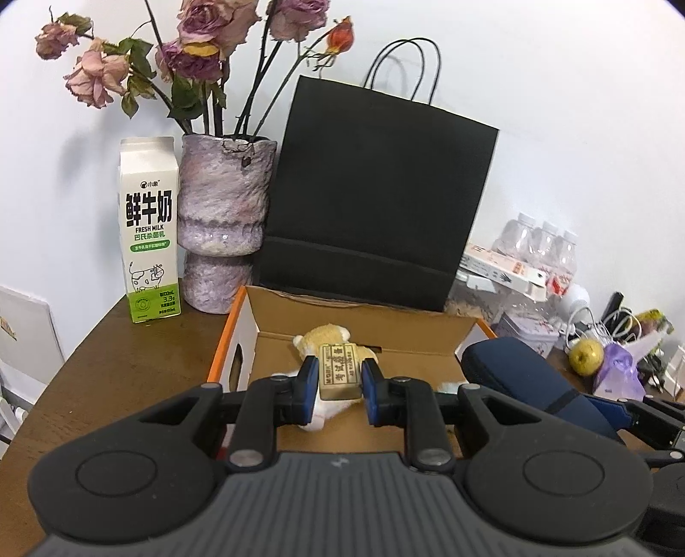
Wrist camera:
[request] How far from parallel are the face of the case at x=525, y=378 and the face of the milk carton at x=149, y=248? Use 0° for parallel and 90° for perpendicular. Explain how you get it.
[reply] Normal (right, down, forward): [0.09, -0.89, -0.44]
Other normal: [0.64, 0.42, -0.64]
Result: 88°
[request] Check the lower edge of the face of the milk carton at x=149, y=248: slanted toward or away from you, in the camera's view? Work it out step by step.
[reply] Normal (right, down, forward): [0.64, 0.42, -0.64]
Result: Away
